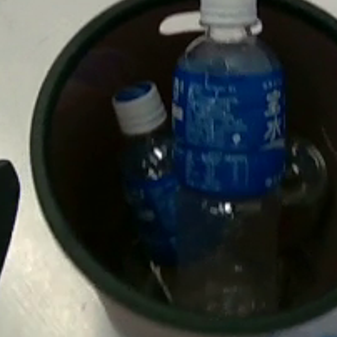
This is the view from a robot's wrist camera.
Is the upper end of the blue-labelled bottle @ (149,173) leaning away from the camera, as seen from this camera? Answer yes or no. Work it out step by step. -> Ends: upper (139,82); lower (159,266)
Axis, lower to upper (right, down, forward): (-0.10, -0.97, -0.23)
Result: No
